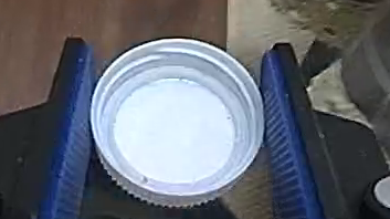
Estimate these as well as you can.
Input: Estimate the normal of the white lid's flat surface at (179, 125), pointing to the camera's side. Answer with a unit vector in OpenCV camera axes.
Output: (0.12, -0.27, -0.96)
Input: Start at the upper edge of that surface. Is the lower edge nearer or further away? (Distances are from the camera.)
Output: Nearer.
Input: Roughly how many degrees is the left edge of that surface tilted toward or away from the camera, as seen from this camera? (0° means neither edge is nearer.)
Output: Toward the camera by 6°.
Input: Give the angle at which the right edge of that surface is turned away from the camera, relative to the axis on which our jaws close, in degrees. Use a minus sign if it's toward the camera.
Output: 5
